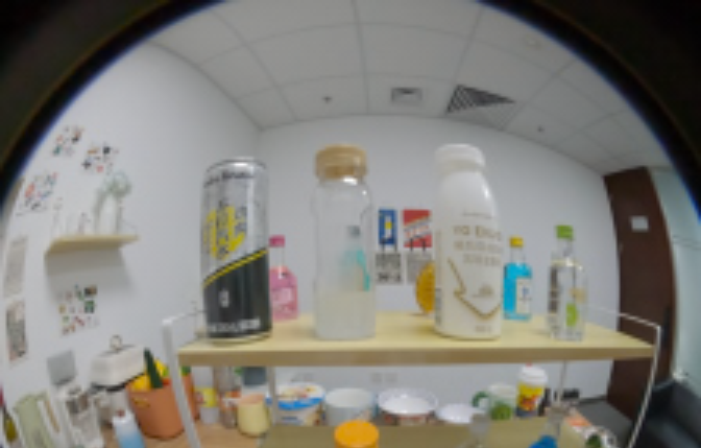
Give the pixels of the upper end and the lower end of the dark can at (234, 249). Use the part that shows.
(233, 159) and (245, 340)

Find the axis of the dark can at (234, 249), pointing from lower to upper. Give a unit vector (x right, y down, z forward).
(-0.07, -0.98, 0.19)

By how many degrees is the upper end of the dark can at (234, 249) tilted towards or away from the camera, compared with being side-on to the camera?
9 degrees away from the camera.

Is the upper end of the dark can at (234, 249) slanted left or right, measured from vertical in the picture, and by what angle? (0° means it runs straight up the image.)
4 degrees left.

